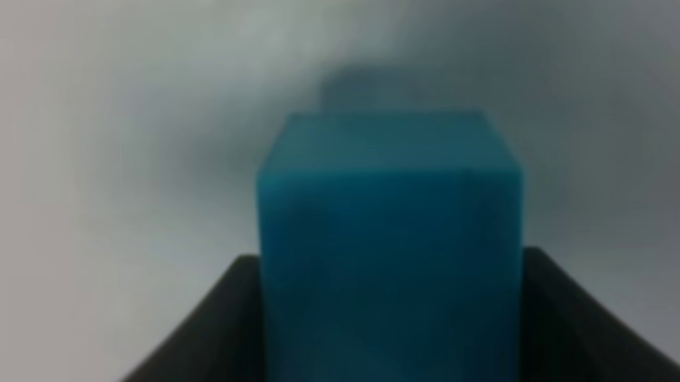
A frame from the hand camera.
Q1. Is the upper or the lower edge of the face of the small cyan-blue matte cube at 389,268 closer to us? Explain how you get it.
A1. Normal (right, down, forward): x=-0.03, y=0.28, z=-0.96
Result: upper

